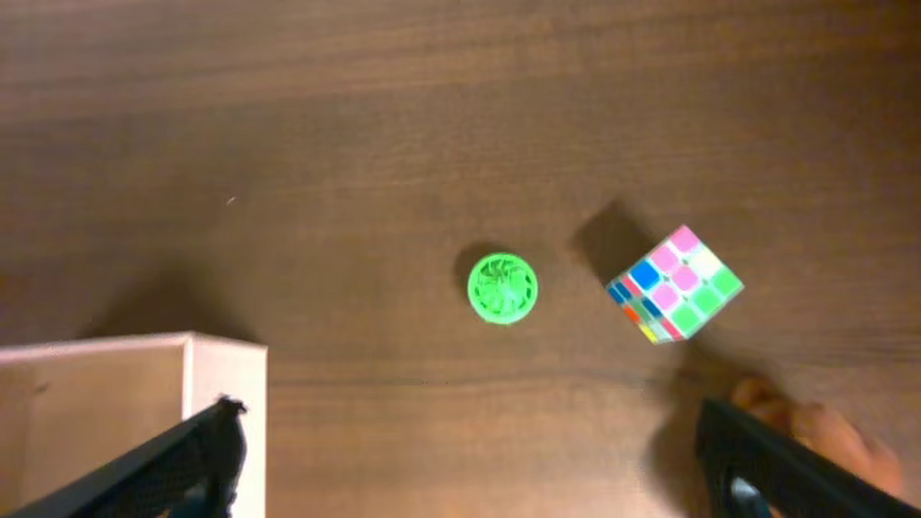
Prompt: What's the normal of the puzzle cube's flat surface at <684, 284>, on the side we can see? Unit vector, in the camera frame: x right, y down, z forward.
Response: [-0.02, -0.24, -0.97]

